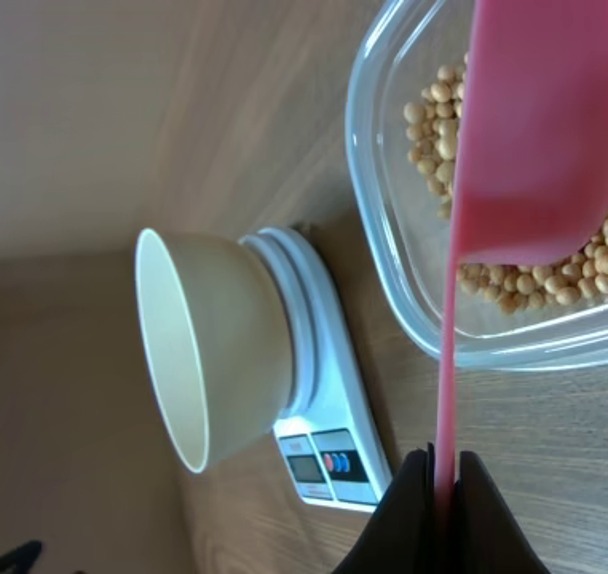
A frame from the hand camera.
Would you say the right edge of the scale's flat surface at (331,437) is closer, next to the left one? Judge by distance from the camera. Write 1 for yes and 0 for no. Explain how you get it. Normal (right, down, forward): [-0.88, 0.23, -0.42]
Result: 1
